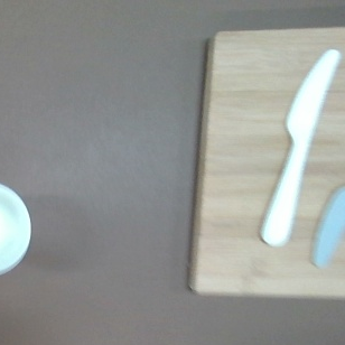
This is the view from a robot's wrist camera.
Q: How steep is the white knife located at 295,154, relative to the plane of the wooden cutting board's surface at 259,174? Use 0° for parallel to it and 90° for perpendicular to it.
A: 1 degree.
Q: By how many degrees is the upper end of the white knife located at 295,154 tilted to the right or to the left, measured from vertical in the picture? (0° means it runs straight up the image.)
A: Right by 14 degrees.
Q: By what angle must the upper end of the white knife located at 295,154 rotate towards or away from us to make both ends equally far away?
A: Turn it towards us by 10 degrees.
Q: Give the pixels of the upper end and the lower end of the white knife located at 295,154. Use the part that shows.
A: 322,50 and 273,246
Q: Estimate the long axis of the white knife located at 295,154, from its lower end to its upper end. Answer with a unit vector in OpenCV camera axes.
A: (0.15, -0.98, 0.11)
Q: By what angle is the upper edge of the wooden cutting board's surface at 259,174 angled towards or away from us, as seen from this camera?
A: Away by 3 degrees.
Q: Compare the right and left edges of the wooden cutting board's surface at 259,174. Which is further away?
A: Right.
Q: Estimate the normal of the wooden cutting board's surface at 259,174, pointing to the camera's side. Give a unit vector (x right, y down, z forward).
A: (0.28, -0.06, -0.96)
